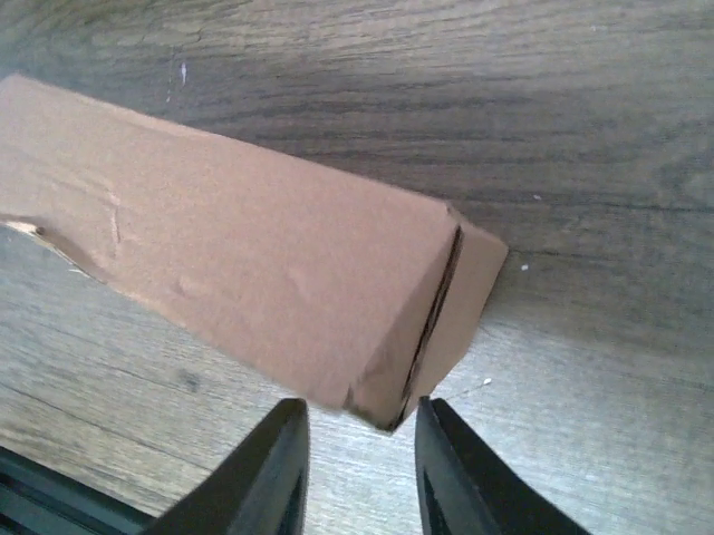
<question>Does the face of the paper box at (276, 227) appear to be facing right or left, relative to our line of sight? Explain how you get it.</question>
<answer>Normal (right, down, forward): (-0.26, -0.31, -0.92)
Result: Left.</answer>
